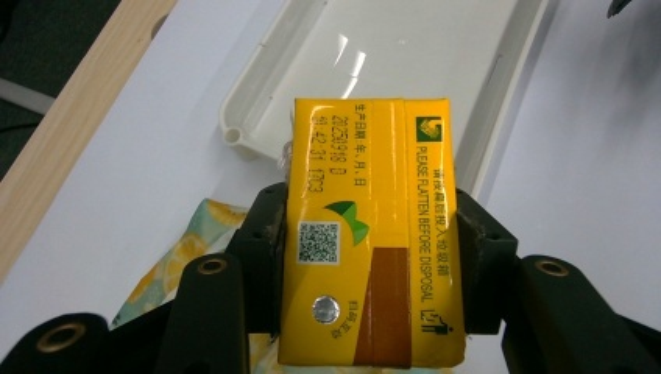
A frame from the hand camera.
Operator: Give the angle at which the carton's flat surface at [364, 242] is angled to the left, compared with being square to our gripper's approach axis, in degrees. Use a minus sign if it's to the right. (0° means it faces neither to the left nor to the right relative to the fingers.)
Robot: 2
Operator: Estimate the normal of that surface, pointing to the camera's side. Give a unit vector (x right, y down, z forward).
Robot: x=-0.03, y=-0.28, z=-0.96
